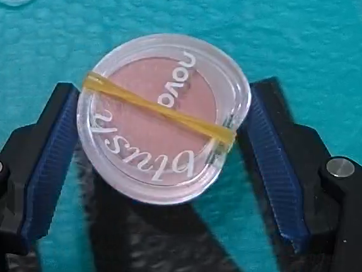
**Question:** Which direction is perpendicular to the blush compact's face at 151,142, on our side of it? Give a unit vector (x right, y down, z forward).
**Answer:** x=0.05, y=-0.27, z=-0.96

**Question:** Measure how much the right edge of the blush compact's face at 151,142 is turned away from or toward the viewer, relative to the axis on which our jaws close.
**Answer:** 0 deg

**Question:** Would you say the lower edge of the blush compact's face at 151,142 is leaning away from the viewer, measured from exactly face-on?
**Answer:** no

